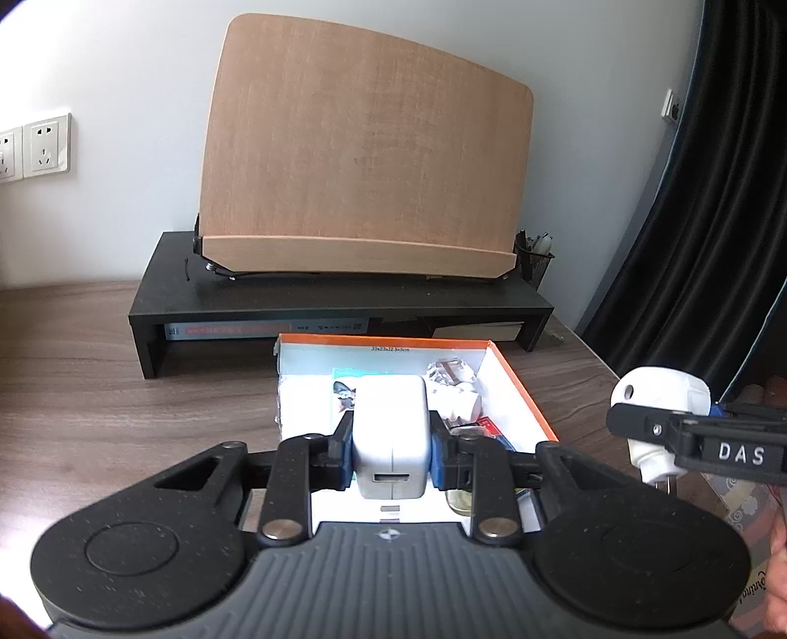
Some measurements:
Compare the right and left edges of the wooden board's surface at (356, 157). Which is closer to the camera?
Left
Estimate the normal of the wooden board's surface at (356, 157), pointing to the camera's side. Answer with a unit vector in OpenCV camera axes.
(0.40, 0.34, -0.85)
